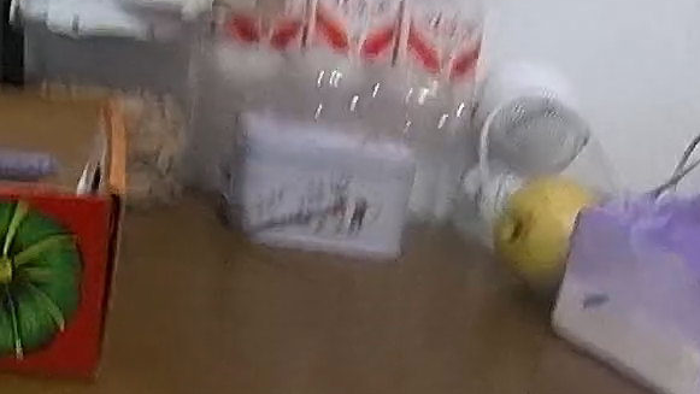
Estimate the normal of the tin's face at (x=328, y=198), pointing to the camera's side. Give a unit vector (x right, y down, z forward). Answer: [0.26, 0.19, -0.95]
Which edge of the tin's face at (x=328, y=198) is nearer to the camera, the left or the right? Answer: Left
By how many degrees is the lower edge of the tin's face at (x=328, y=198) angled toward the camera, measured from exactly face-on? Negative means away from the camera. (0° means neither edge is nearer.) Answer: -11
